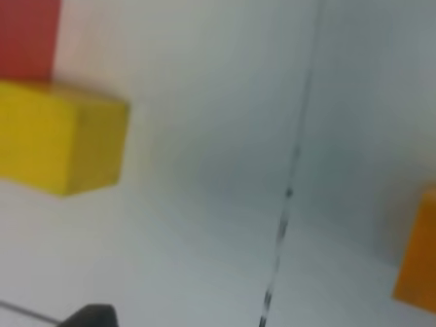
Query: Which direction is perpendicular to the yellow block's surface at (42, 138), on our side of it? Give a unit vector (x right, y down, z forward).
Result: x=-0.37, y=0.16, z=-0.92
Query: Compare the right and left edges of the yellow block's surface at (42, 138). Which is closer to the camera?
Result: the right edge
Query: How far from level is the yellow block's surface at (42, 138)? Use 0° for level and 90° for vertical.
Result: 3 deg
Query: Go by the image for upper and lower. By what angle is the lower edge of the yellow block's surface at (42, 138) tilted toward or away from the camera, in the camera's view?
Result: away from the camera by 9 deg
